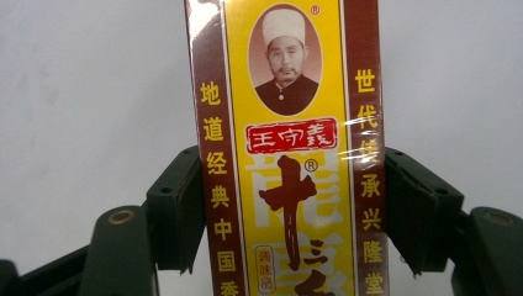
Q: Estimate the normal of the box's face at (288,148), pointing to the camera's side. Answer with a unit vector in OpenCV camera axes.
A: [-0.02, 0.10, -0.99]
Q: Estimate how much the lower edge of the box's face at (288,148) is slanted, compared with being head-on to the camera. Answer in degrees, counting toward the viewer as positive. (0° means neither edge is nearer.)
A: -6
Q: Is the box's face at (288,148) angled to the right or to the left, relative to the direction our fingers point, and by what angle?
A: to the left by 1 deg
